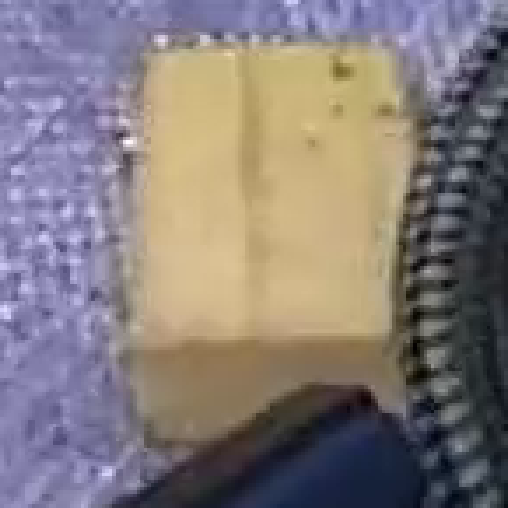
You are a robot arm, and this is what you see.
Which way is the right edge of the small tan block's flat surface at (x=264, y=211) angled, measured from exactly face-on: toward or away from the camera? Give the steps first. Normal (right, down, forward): [-0.14, -0.69, -0.72]
Result: Toward
